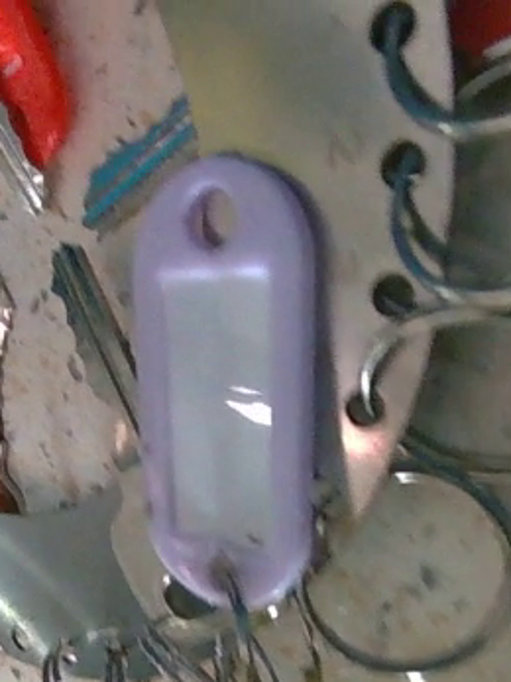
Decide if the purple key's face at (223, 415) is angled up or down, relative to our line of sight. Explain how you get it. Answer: Normal (right, down, forward): [-0.50, 0.12, -0.86]
Result: Down.
